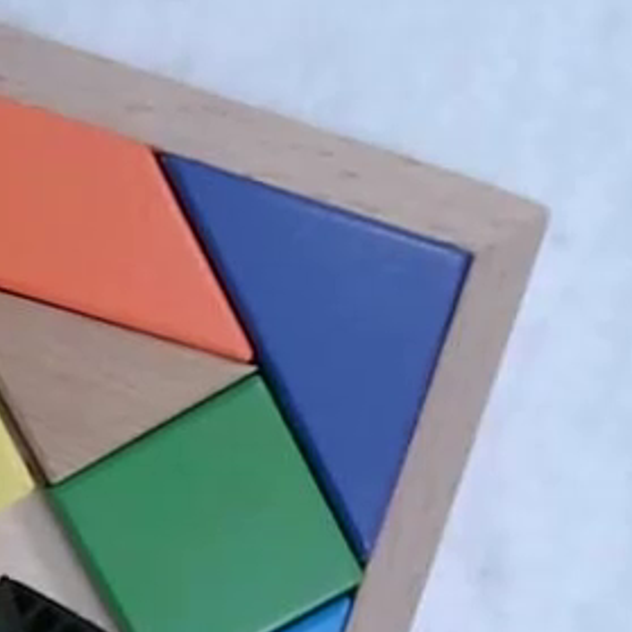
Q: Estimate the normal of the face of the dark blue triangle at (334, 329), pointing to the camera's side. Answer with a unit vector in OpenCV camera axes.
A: [0.34, -0.10, -0.93]
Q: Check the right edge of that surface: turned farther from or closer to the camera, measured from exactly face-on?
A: farther
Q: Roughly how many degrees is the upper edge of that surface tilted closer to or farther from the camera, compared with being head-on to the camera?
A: farther by 5°
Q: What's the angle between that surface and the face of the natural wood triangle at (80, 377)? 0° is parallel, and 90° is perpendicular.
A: 2°
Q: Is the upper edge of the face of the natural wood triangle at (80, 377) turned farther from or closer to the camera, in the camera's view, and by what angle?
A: farther by 3°
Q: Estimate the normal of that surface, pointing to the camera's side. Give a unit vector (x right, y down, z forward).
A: [0.32, -0.10, -0.94]
